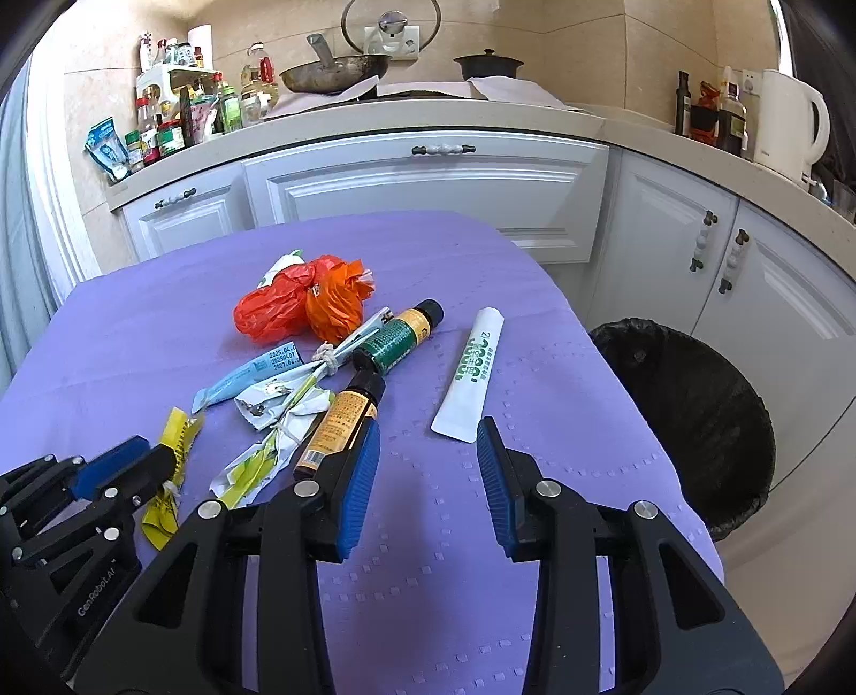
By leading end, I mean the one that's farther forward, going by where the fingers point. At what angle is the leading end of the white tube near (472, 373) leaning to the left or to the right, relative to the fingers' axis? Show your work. Ends: upper (494, 308); lower (450, 438)
Axis, lower to upper (right, down, forward): [0.34, -0.72, 0.60]
Fingers: [0.00, -0.26, 0.96]
Result: to the right by 24°
